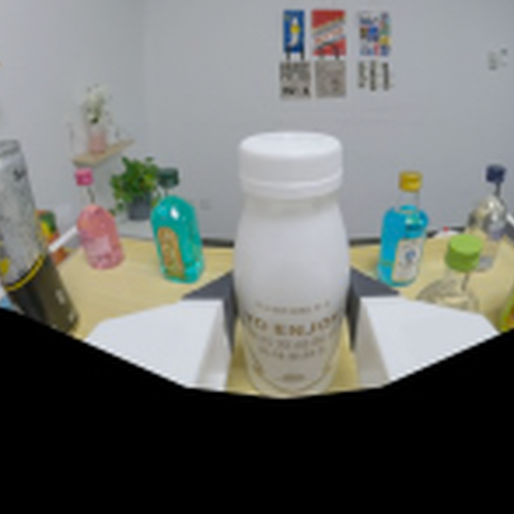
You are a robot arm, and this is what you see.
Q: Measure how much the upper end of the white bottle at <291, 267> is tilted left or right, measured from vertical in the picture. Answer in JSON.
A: {"direction": "left", "degrees": 2}
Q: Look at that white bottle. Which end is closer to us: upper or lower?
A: upper
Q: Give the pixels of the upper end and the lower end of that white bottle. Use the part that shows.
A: <286, 133> and <295, 396>
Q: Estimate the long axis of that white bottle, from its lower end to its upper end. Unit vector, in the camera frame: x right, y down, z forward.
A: [-0.06, -0.88, -0.47]
